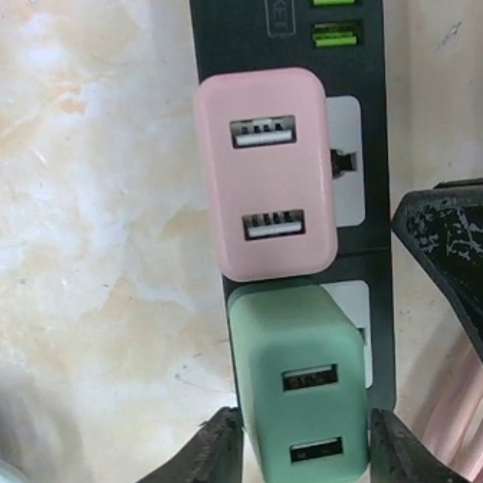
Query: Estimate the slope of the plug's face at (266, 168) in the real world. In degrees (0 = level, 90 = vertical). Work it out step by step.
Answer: Normal (right, down, forward): x=0.03, y=0.17, z=-0.99
Up: x=0.01, y=0.15, z=-0.99
Result: 2 deg.
